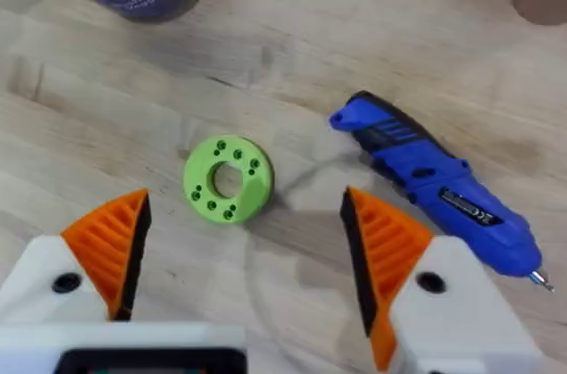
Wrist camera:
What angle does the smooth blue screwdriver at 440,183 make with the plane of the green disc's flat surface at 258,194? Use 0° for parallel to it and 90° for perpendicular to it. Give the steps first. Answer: Ends: left 348,99; right 555,289
Axis, right to left (right, down, forward): x=-0.68, y=-0.72, z=0.13
Other normal: x=-0.11, y=0.03, z=-0.99
Result: 4°
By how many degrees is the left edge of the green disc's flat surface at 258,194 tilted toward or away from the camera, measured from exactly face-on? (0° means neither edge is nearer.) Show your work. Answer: Normal (right, down, forward): x=-0.11, y=0.03, z=-0.99
Result: Away from the camera by 10°
